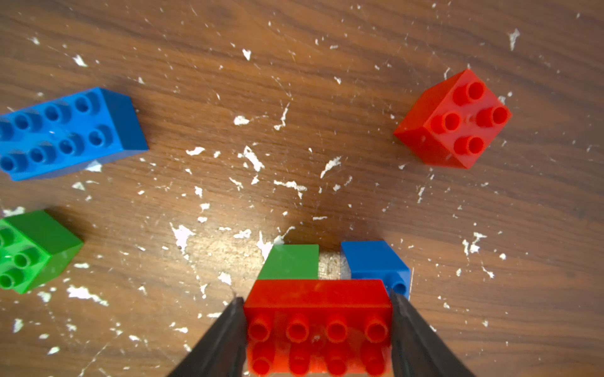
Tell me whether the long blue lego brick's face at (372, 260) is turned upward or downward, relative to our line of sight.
Upward

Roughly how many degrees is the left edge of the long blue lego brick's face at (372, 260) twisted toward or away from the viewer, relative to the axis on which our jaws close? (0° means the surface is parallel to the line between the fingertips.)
2 degrees away from the viewer

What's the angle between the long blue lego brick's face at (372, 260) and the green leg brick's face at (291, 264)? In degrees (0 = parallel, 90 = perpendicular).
3 degrees

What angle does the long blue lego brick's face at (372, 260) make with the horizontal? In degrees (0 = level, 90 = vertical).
87 degrees

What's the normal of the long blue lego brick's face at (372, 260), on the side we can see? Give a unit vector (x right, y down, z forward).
[-0.04, -0.98, -0.20]

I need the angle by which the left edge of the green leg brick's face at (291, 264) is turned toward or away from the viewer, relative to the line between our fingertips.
0 degrees

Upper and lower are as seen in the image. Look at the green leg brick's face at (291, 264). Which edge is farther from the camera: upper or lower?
The upper edge

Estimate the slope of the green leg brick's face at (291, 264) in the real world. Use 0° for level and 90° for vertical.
86 degrees

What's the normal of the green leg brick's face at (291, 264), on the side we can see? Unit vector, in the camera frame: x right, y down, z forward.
[0.00, -0.98, -0.22]

